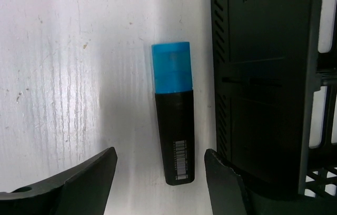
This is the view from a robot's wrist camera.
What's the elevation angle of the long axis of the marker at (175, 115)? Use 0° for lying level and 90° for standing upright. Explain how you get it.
Ends: lower (181, 184); upper (168, 42)
Axis, upper to lower (right, down, forward): x=0.10, y=0.97, z=0.22
Up: x=0.17, y=0.15, z=-0.97
Result: 3°
